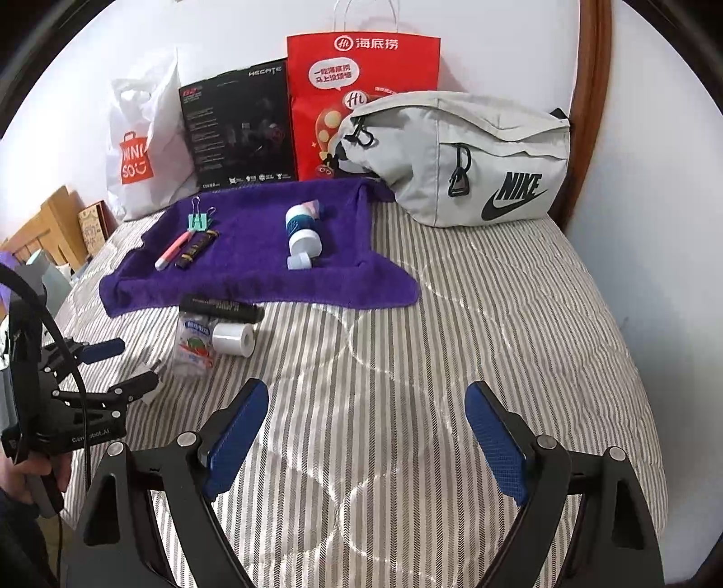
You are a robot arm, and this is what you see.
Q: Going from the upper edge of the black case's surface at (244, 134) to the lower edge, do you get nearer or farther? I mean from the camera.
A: Farther
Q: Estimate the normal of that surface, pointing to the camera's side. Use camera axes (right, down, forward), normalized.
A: [-0.04, 0.72, -0.69]
